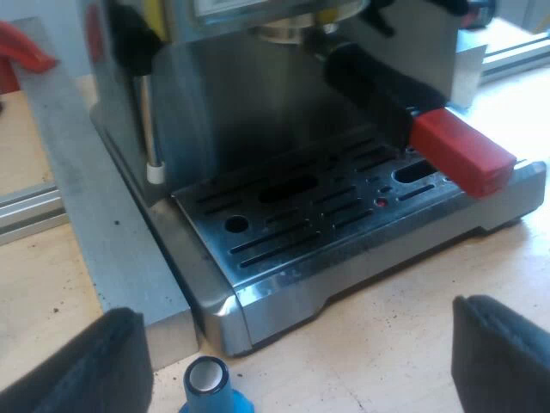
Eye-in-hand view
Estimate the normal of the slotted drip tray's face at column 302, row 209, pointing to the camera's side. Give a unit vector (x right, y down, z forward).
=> x=-0.01, y=-0.74, z=-0.67
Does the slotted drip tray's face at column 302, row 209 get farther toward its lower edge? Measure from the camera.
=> No
